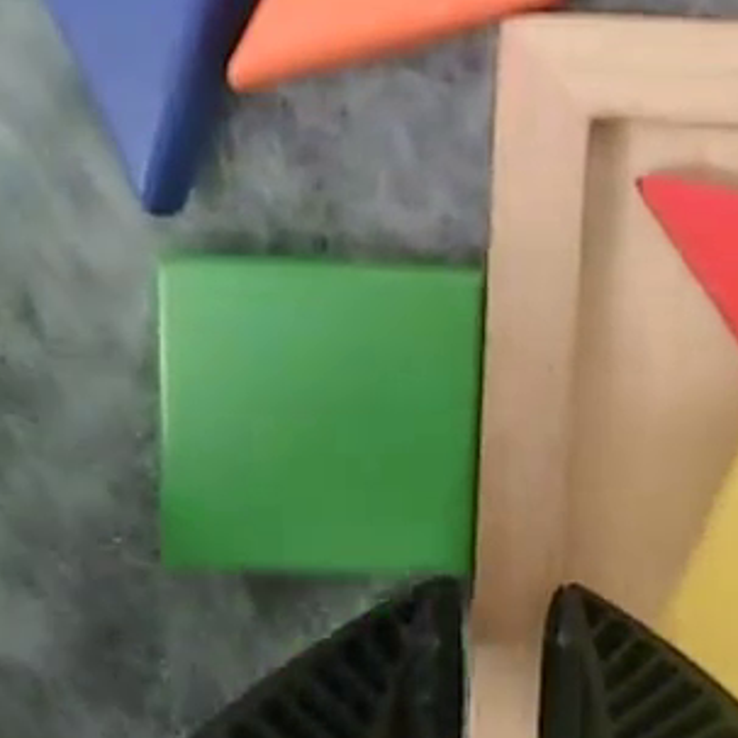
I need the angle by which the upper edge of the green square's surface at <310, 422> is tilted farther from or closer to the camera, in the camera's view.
12° closer
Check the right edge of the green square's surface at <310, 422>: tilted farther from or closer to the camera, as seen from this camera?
closer
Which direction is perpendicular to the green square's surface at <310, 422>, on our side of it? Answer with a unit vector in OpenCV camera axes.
(-0.20, 0.16, -0.97)
